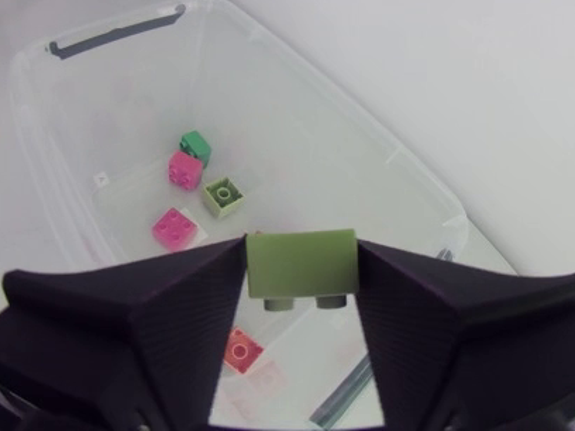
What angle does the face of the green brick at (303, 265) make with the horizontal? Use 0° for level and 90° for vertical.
34 degrees
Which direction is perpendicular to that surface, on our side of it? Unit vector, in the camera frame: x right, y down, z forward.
(-0.04, 0.01, -1.00)
